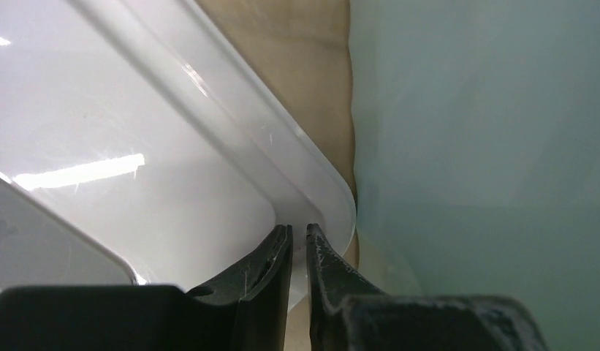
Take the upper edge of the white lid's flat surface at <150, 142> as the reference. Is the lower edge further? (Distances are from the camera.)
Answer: yep
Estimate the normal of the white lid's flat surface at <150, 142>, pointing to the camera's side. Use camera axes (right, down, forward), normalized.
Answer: x=0.23, y=0.28, z=-0.93
